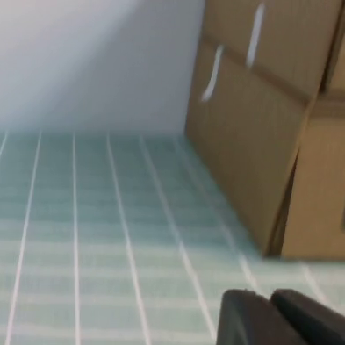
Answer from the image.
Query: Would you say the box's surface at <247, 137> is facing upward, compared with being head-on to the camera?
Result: yes
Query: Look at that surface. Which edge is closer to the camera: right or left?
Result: the right edge
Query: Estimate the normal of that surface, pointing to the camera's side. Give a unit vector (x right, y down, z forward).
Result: x=-0.96, y=-0.11, z=-0.26
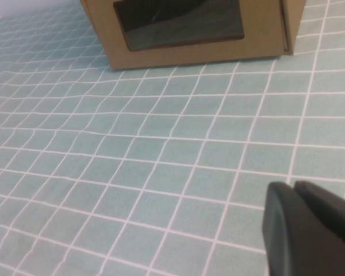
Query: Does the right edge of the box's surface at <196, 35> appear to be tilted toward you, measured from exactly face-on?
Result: yes
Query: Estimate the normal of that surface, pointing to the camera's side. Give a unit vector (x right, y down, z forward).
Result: x=-0.38, y=0.68, z=-0.63
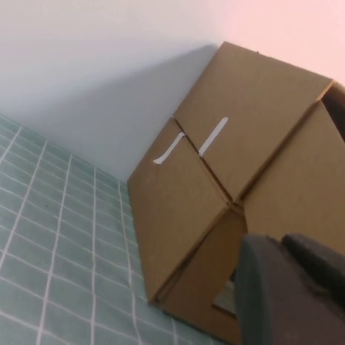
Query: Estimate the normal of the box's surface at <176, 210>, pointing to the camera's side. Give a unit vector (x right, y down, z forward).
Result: x=-0.76, y=-0.55, z=-0.36
